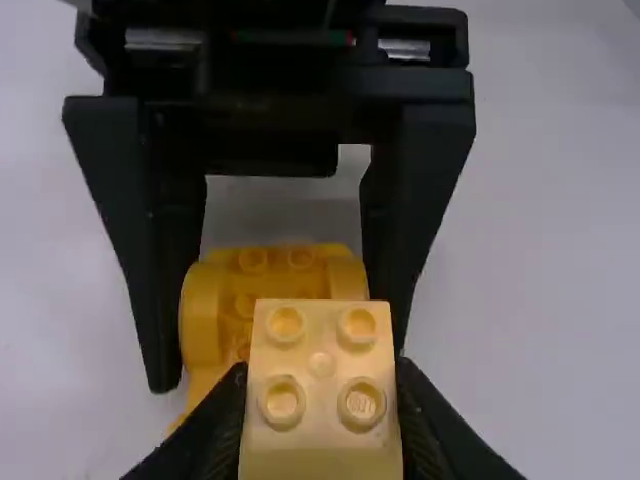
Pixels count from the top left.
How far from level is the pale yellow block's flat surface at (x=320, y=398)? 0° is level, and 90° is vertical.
2 degrees
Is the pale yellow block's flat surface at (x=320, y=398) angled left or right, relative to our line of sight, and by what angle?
0 degrees
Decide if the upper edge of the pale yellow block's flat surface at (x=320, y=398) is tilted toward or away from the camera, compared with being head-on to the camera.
away
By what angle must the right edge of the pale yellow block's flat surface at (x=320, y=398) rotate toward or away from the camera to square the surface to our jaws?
turn it 1 degree toward the camera
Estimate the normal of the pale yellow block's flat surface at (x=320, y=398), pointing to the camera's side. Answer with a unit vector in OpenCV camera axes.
[0.01, -0.53, -0.85]
